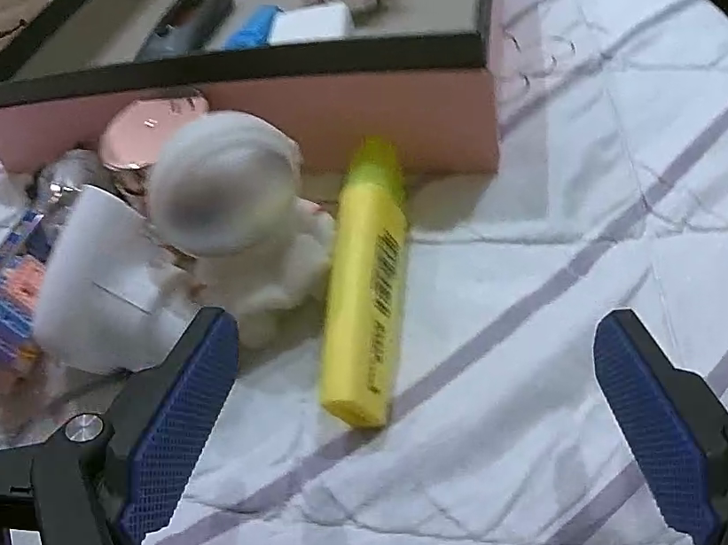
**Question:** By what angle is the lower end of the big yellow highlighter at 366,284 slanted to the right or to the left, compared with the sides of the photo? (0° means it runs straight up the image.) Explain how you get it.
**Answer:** Ends: lower 353,429; upper 380,138
Result: 5 degrees left.

